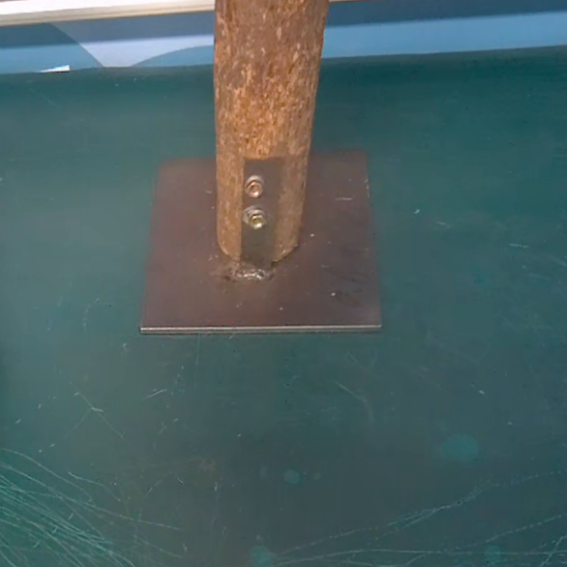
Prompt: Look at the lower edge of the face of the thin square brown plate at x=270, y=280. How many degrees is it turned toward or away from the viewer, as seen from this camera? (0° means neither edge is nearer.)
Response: toward by 43 degrees

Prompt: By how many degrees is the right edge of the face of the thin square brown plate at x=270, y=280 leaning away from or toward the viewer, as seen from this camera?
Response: away by 4 degrees

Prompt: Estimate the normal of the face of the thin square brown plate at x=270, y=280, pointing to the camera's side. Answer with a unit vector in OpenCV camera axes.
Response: (0.06, -0.67, -0.74)

